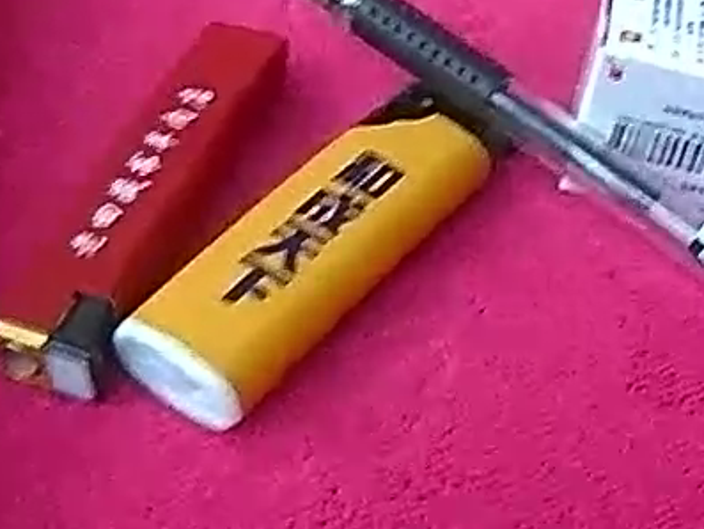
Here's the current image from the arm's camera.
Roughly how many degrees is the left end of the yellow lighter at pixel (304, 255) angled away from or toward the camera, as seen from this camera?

36 degrees toward

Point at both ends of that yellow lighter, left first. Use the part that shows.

(154, 404) and (460, 112)

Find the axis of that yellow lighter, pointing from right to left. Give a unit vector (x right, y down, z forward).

[-0.57, 0.57, -0.59]

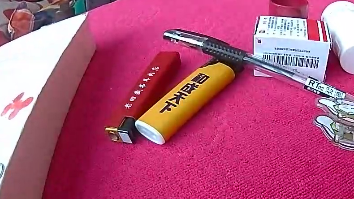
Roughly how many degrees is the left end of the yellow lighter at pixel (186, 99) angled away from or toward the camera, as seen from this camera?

31 degrees toward

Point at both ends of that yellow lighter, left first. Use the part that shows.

(144, 137) and (230, 62)

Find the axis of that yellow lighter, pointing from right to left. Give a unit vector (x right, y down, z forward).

[-0.67, 0.57, -0.48]

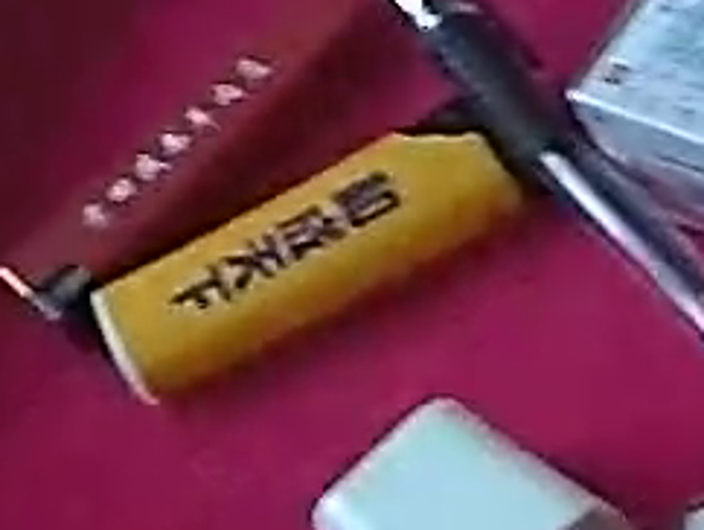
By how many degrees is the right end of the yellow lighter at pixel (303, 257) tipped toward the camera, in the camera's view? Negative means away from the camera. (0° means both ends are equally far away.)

4

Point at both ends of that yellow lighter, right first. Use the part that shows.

(490, 146) and (112, 361)

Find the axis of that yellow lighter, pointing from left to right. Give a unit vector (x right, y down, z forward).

[0.84, -0.54, -0.06]

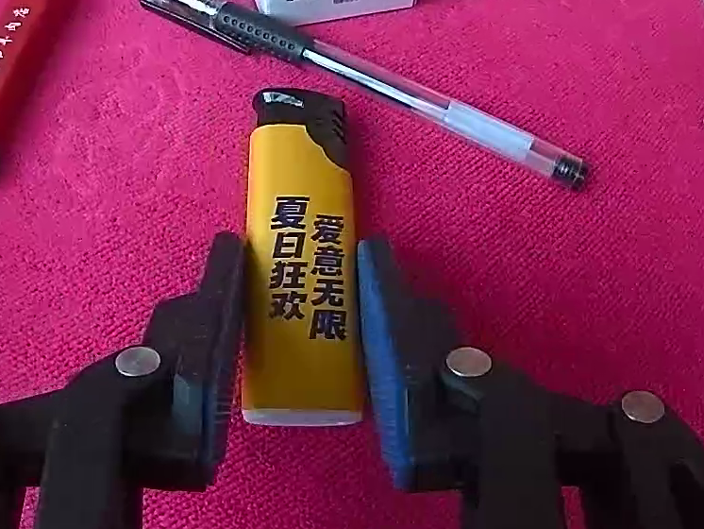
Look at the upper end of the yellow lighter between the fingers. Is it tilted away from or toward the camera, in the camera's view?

away

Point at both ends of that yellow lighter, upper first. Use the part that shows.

(297, 87) and (303, 428)

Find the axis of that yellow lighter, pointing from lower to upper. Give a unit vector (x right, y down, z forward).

[-0.06, -0.93, 0.37]

